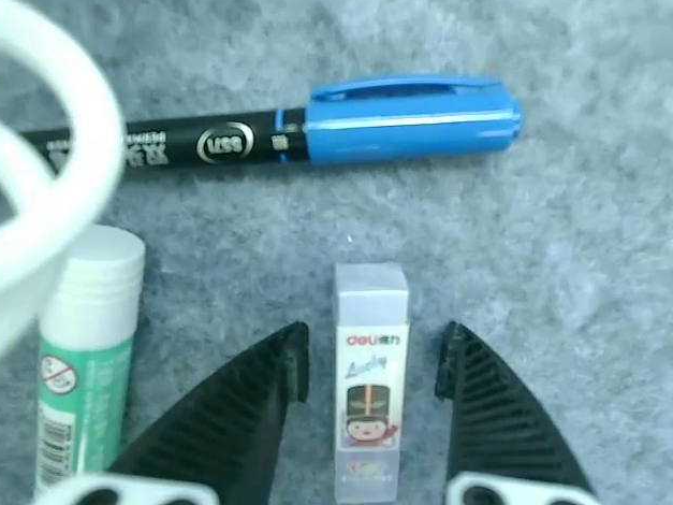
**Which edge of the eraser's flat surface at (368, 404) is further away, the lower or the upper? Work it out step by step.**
Normal (right, down, forward): (0.01, 0.38, -0.93)
Result: lower

